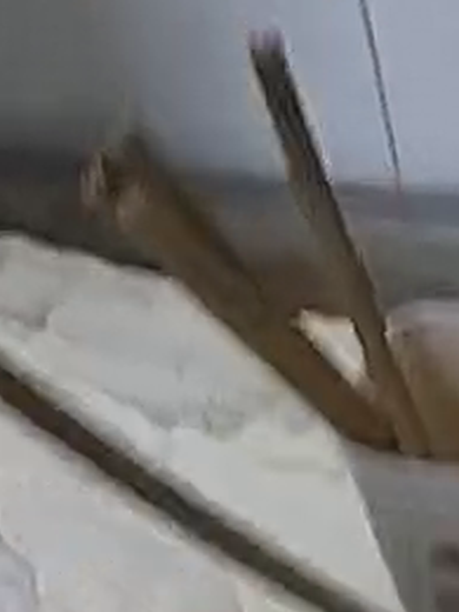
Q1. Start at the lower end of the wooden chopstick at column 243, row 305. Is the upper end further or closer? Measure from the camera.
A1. closer

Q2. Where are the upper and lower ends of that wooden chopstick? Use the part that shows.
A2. column 102, row 153 and column 389, row 453

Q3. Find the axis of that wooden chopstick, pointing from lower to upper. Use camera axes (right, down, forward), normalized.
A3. (-0.62, -0.64, -0.46)

